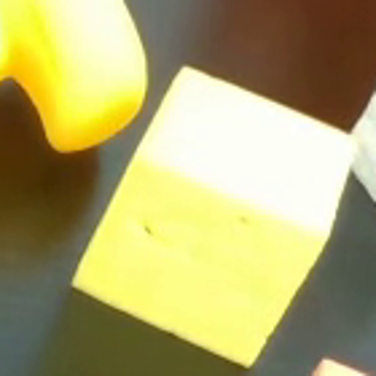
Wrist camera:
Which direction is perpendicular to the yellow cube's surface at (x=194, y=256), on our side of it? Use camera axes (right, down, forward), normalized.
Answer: [-0.21, 0.52, -0.82]
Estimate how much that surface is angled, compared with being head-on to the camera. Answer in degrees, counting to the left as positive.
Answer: 15
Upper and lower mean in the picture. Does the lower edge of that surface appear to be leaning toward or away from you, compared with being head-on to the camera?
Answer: away from me
